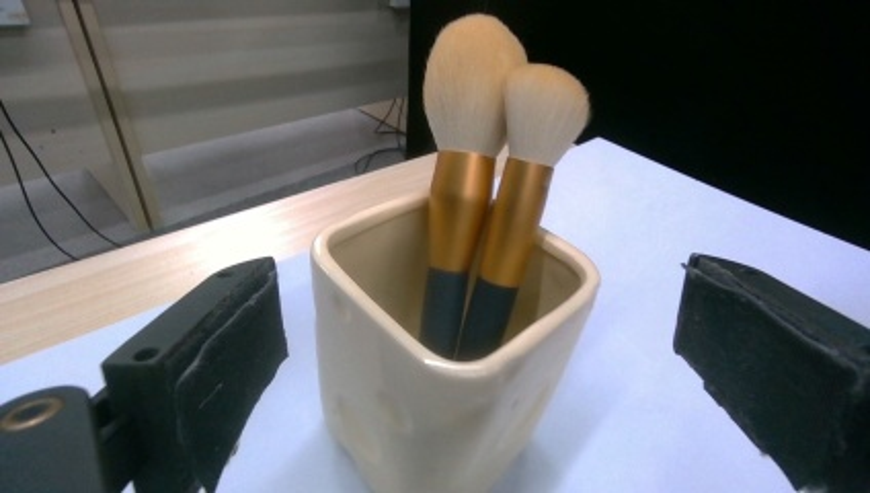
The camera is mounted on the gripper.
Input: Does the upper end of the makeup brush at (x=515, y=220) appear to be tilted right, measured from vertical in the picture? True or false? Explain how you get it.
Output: Ends: upper (x=560, y=67); lower (x=473, y=363)
Result: True.
